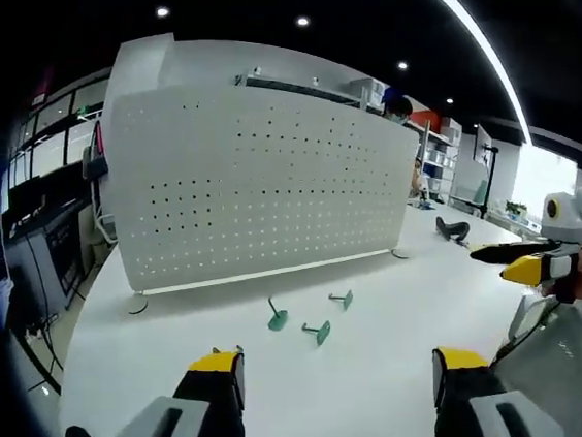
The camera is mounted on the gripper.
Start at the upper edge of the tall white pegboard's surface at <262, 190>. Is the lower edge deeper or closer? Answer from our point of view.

deeper

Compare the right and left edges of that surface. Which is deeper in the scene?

the right edge

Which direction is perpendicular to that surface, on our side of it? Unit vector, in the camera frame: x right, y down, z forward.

[0.39, 0.30, -0.87]

